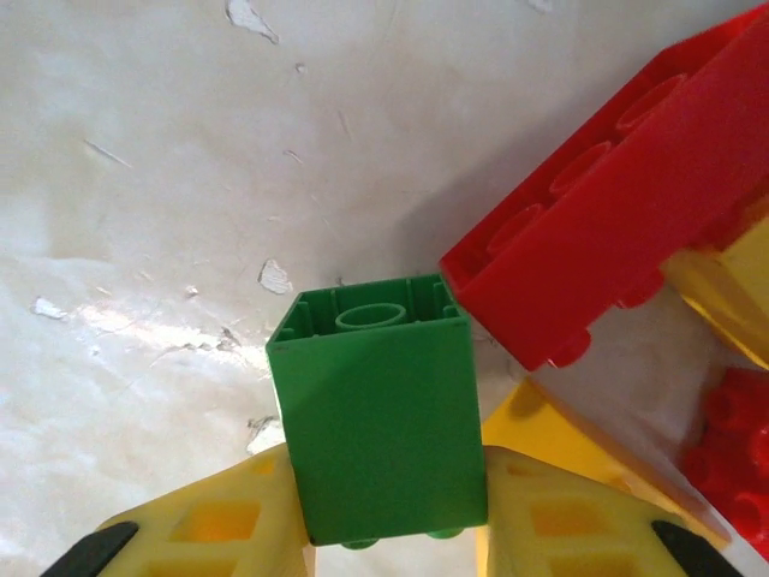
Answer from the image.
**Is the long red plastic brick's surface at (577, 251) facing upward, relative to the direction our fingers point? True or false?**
true

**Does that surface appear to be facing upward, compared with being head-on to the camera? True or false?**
false

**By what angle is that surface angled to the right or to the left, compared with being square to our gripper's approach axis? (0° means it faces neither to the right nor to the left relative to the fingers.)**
to the left by 5 degrees

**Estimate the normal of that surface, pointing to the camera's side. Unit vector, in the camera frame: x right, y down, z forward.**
(-0.07, 0.23, -0.97)

